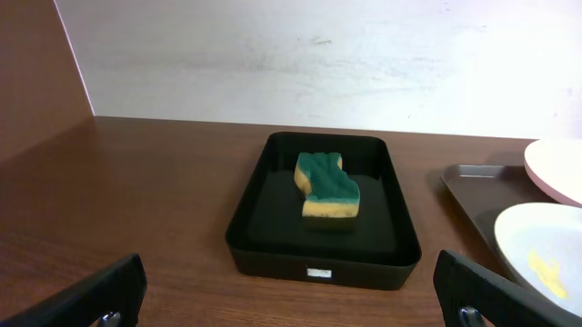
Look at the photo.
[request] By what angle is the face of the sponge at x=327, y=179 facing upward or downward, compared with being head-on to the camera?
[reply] Upward by 54°.
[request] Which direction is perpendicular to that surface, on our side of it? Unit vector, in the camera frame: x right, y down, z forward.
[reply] [-0.04, -0.84, -0.55]
